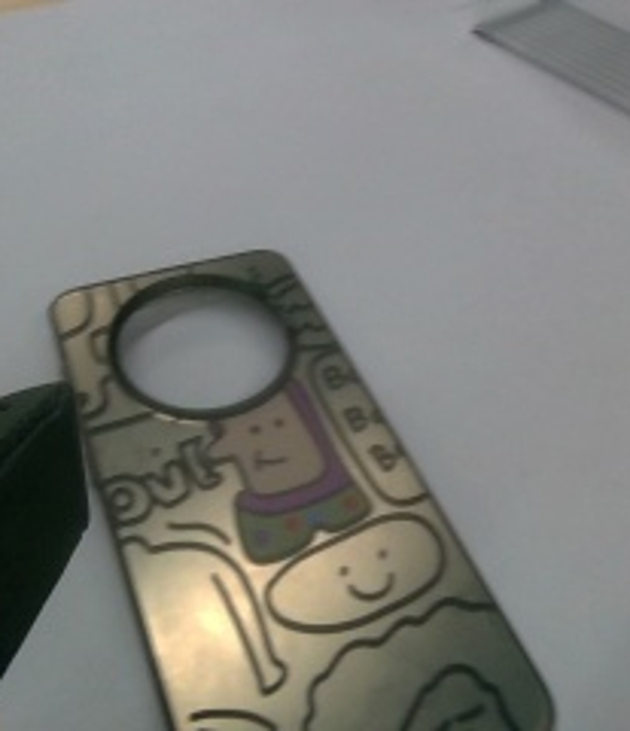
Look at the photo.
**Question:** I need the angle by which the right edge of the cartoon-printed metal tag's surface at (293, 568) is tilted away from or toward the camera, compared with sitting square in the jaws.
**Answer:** away by 7°

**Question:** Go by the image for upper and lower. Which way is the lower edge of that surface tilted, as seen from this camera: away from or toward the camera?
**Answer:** toward

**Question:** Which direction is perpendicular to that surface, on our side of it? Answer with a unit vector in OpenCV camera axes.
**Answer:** (0.11, -0.62, -0.78)

